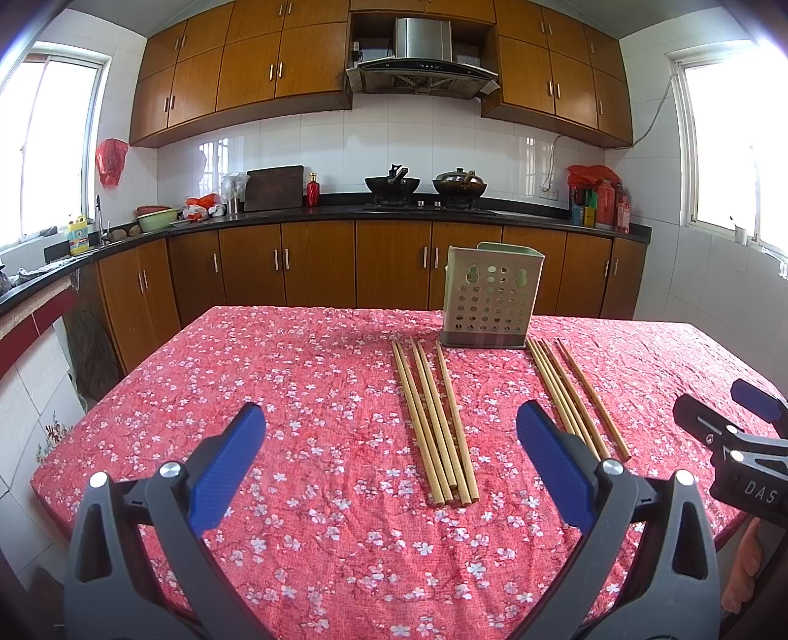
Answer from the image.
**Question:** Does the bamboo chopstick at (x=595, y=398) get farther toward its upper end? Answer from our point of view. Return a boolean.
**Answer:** true

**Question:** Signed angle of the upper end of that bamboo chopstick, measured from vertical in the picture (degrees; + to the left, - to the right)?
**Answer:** 31

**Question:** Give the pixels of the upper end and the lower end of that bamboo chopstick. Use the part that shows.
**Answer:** (x=557, y=340) and (x=628, y=459)

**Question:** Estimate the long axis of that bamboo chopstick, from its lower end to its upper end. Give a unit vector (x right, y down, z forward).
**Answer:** x=0.15, y=-0.38, z=0.91

